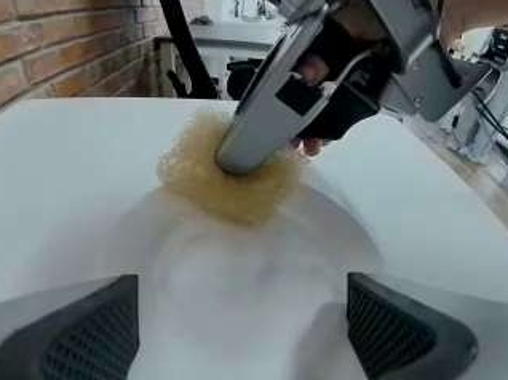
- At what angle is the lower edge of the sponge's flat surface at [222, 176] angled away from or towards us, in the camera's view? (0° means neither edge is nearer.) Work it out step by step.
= Normal (right, down, forward): [0.17, 0.08, -0.98]
Result: 1 degree away
